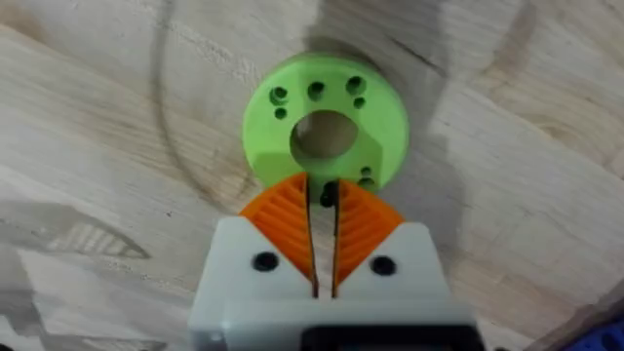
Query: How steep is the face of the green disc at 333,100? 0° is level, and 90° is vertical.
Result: 1°
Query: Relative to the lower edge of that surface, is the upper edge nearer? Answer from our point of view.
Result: Yes
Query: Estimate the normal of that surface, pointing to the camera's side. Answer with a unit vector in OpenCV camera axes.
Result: (-0.03, 0.50, -0.87)
